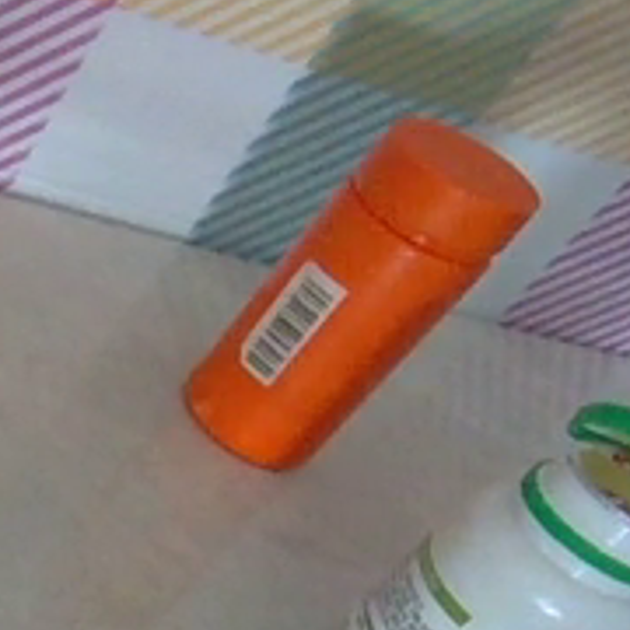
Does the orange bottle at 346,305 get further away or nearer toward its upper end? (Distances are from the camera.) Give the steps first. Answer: Ends: upper 476,137; lower 231,455
Axis, lower to upper (right, down, forward): x=0.52, y=-0.78, z=-0.36
Result: nearer
